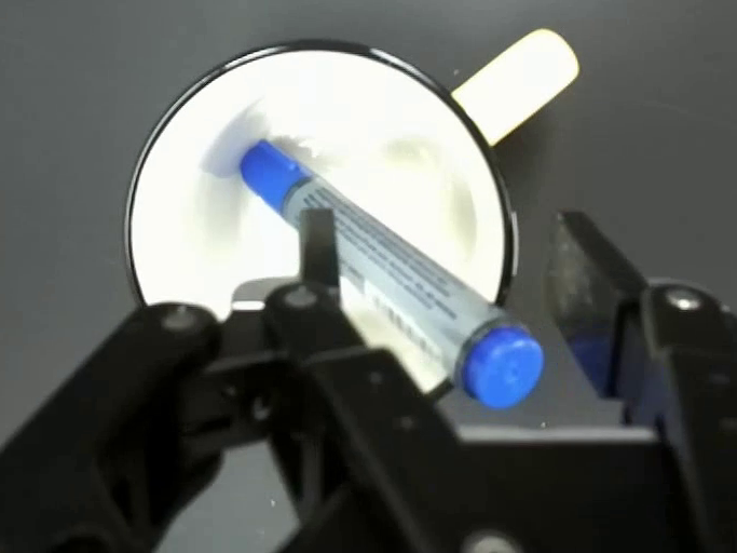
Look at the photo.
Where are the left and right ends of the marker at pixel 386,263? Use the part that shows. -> 253,144 and 530,391
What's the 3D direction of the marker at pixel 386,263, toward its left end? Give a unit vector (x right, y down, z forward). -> (-0.50, -0.47, 0.72)
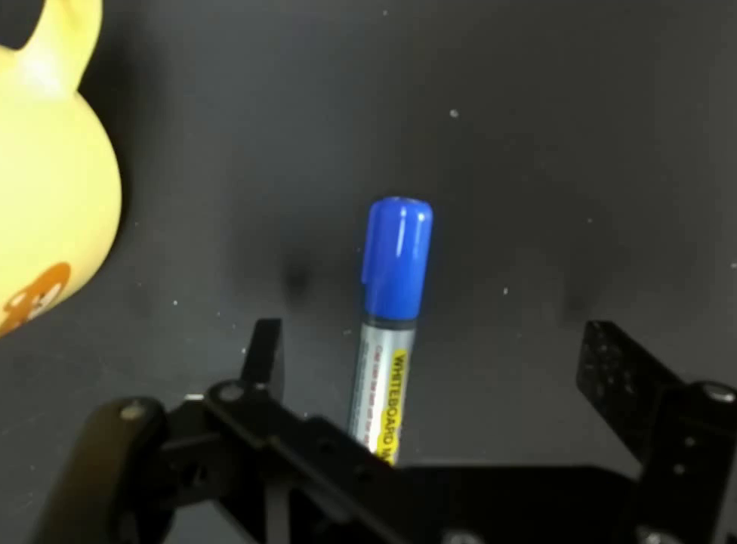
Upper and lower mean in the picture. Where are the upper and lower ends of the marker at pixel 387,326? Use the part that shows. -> 403,197 and 370,461
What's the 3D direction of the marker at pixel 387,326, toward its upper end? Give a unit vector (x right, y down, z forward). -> (0.11, -0.98, -0.19)
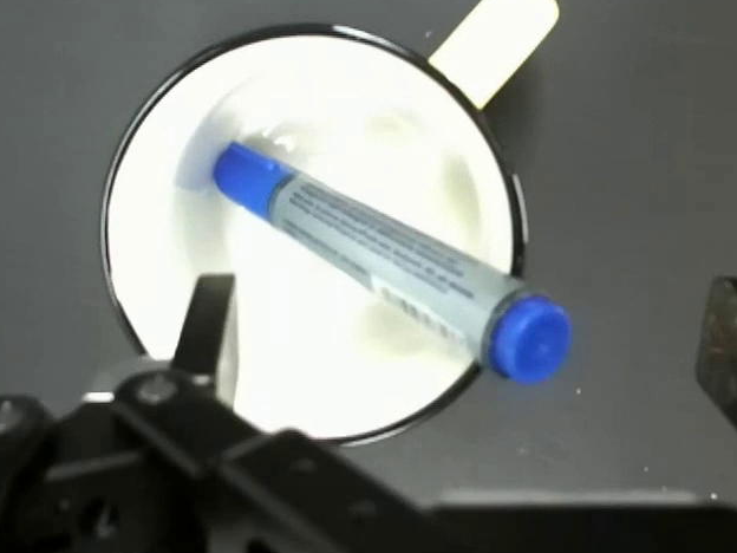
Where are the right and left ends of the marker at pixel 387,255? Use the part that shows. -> 562,359 and 220,154
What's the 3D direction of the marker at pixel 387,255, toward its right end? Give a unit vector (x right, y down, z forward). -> (0.58, 0.38, -0.72)
